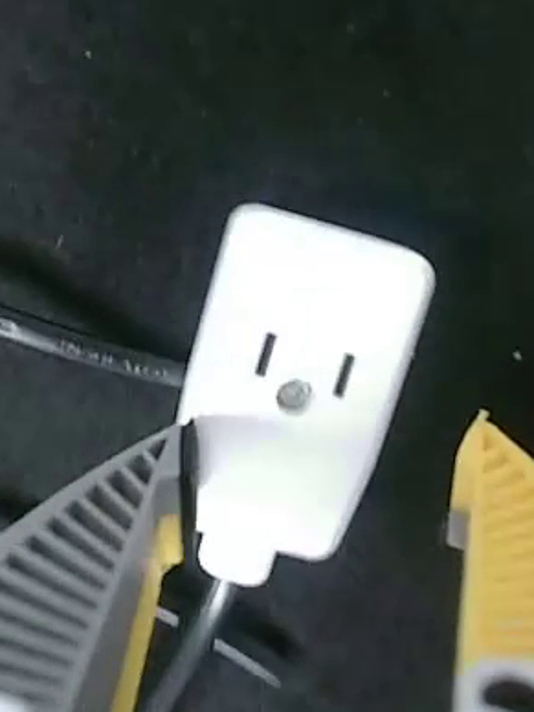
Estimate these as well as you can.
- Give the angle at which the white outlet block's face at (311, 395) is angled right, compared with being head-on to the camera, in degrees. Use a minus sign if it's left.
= -1
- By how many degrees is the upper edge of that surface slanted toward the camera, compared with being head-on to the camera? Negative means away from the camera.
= 20
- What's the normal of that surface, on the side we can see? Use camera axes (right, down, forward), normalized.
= x=-0.06, y=0.30, z=-0.95
